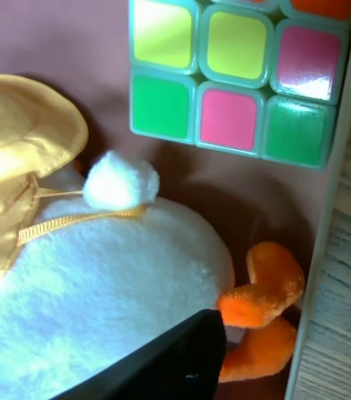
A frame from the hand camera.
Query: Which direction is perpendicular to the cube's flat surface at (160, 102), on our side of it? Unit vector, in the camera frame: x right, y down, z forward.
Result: [-0.47, 0.36, -0.81]
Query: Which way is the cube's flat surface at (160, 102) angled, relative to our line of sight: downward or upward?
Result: down
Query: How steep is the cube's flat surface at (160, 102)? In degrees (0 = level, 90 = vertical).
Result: 2 degrees
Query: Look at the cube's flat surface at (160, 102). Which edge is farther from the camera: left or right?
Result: left
